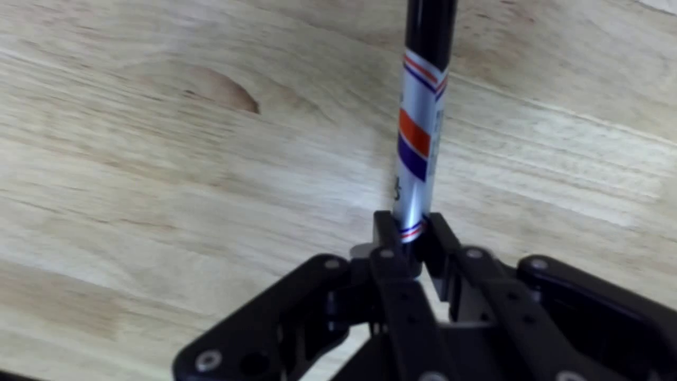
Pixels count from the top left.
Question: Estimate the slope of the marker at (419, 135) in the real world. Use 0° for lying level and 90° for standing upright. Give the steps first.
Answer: Ends: upper (433, 0); lower (407, 257)
Axis, lower to upper (right, down, forward): x=0.00, y=-0.89, z=-0.46
Up: x=-0.09, y=0.42, z=-0.90
Result: 2 degrees

